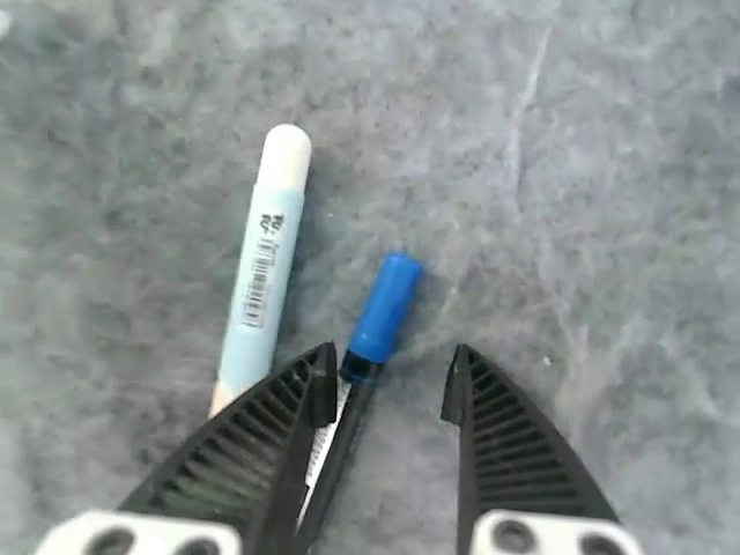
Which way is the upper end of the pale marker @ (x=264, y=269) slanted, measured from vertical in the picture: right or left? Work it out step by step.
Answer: Ends: upper (x=294, y=125); lower (x=232, y=414)
Result: Right.
